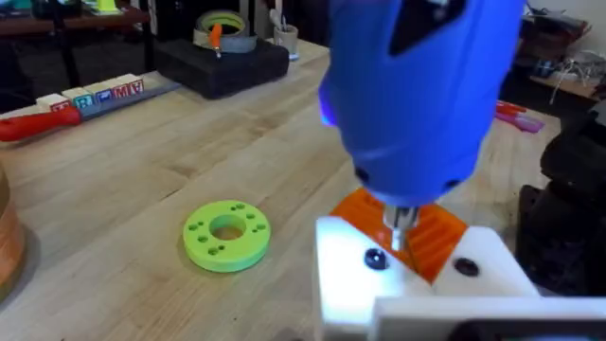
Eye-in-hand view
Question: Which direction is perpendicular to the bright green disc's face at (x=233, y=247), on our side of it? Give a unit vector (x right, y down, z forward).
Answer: x=0.14, y=-0.80, z=-0.58

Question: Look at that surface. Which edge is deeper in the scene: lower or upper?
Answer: The upper edge

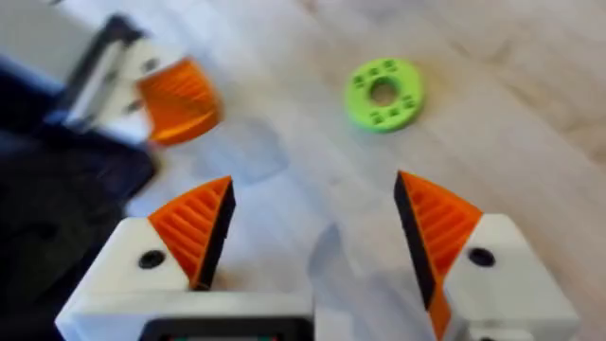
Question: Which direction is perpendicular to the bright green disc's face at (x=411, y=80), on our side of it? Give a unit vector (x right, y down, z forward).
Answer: x=-0.28, y=-0.19, z=-0.94

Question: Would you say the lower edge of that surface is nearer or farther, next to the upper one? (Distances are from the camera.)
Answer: Nearer

